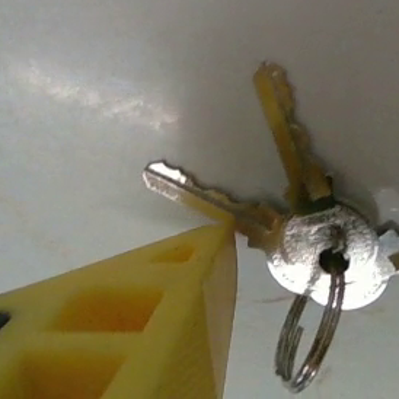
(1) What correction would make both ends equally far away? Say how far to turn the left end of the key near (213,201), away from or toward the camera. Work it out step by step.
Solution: Ends: left (144,169); right (280,233)
Axis, right to left (right, down, forward): x=-0.90, y=-0.43, z=0.09
Result: Turn it 4 degrees toward the camera.
